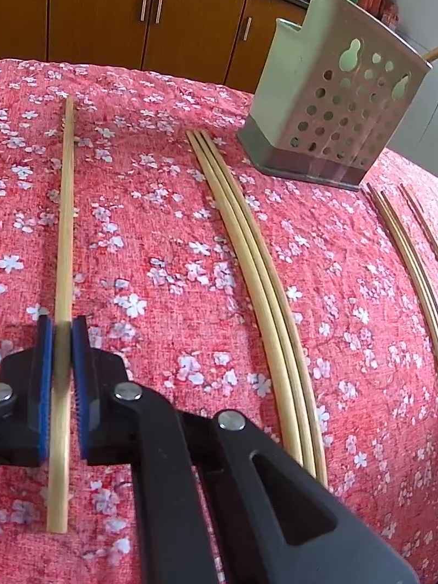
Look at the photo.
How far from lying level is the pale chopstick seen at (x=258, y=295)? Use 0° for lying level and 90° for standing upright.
0°

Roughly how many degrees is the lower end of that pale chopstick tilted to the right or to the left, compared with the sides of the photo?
right by 17°

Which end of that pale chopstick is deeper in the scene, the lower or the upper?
upper

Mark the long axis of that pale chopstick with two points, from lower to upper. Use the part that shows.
(x=294, y=467) and (x=189, y=131)

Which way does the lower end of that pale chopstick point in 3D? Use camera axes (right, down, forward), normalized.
[0.25, 0.86, -0.45]

